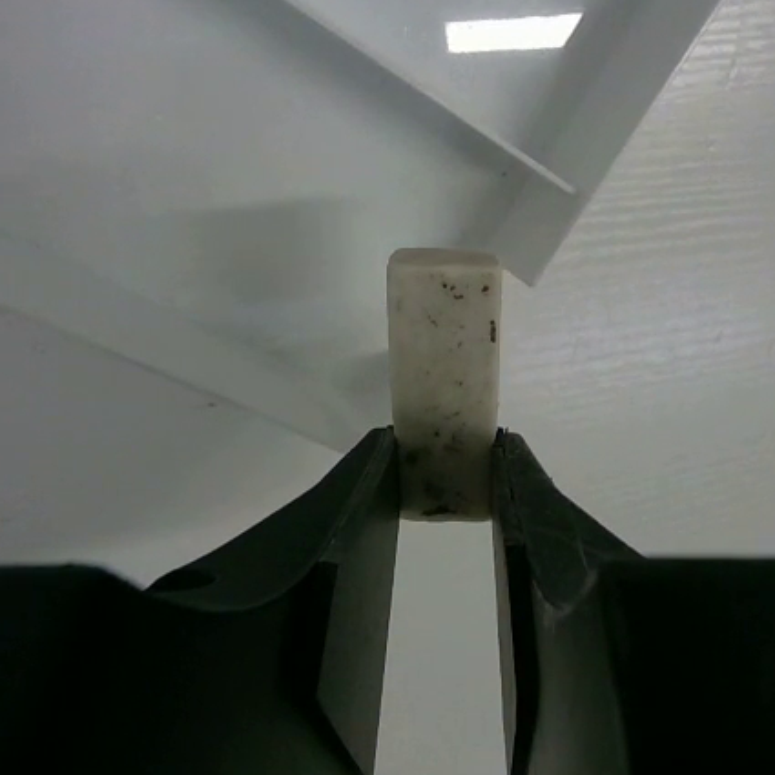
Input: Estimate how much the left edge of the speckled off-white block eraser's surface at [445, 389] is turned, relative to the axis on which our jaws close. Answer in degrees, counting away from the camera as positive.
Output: -1
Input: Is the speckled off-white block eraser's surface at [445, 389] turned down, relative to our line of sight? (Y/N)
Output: Y
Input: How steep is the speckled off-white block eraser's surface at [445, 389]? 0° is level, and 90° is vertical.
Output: 16°
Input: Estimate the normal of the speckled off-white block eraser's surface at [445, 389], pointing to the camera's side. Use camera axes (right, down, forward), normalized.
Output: x=-0.10, y=0.38, z=-0.92
